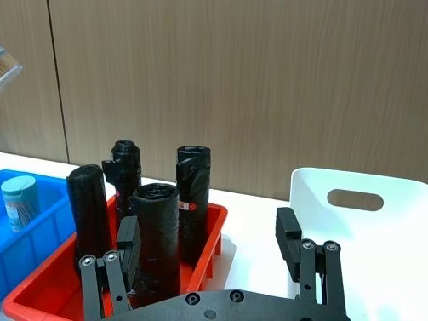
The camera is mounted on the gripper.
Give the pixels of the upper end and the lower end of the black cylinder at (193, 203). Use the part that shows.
(193, 146) and (193, 265)

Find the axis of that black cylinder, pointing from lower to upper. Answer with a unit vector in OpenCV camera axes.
x=0.02, y=-0.94, z=-0.34

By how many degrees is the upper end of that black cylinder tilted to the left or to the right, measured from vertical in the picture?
0°

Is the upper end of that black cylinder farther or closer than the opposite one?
closer

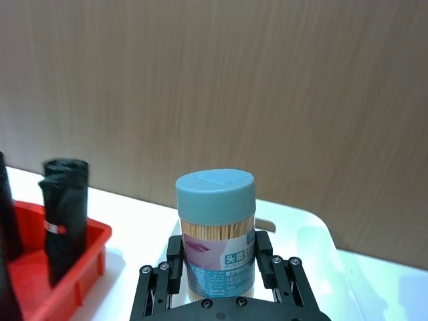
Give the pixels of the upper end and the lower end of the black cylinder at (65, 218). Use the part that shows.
(66, 158) and (64, 283)

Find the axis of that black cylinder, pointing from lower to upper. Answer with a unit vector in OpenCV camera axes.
x=0.20, y=-0.93, z=-0.31

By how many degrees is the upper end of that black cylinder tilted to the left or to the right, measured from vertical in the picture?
1° to the right

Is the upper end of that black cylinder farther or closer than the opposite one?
closer

